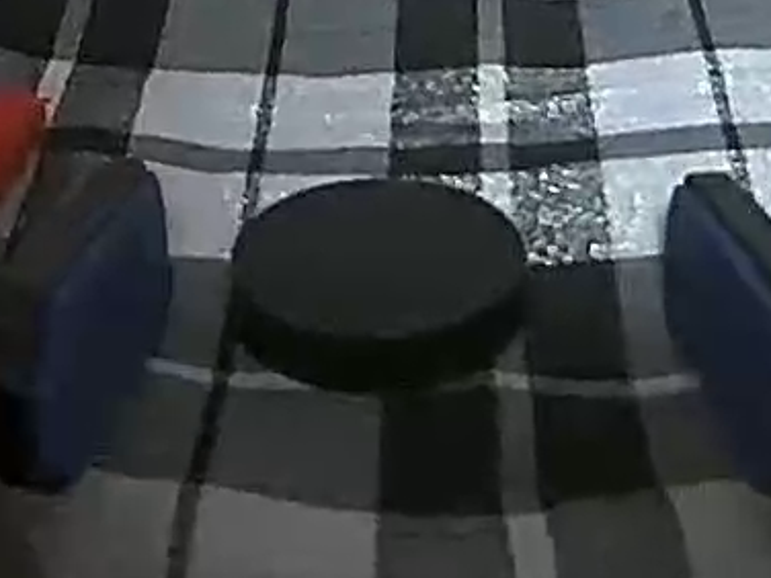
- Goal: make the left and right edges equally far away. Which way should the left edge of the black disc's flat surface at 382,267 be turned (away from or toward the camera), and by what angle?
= Turn it toward the camera by 3°.
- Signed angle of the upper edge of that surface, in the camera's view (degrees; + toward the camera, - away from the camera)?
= -52
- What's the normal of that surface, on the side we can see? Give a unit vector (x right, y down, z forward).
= [-0.03, -0.78, -0.62]
